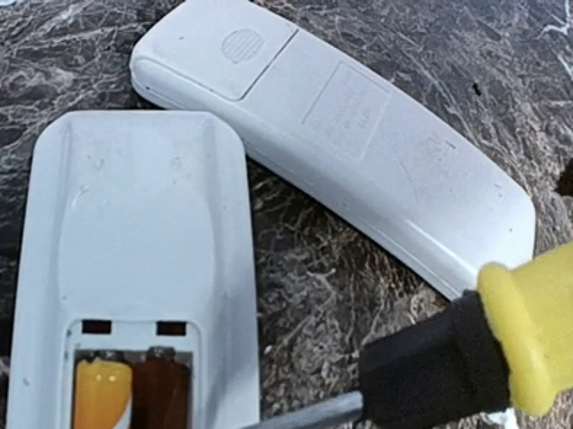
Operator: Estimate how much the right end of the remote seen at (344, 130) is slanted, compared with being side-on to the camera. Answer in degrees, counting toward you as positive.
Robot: -2
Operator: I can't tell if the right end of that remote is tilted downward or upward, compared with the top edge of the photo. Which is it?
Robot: Downward
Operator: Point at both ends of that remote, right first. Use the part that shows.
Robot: (516, 276) and (150, 17)
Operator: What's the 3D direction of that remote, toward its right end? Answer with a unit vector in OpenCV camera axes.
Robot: [0.82, 0.57, 0.03]
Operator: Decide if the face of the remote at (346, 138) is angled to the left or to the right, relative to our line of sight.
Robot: To the right
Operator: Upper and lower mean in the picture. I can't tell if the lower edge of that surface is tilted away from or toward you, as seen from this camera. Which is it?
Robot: Toward me
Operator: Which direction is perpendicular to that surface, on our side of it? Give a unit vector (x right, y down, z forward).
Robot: [0.36, -0.49, -0.80]
